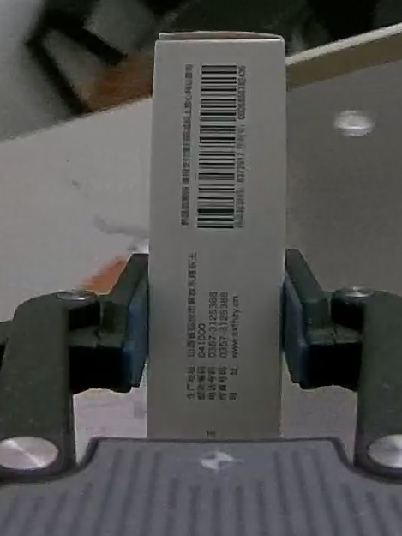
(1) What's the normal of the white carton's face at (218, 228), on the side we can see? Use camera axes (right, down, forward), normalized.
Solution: x=-0.09, y=0.06, z=-0.99
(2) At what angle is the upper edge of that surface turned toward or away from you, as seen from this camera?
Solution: 0°
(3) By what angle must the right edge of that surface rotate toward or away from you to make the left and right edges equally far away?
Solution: Turn it away from me by 4°
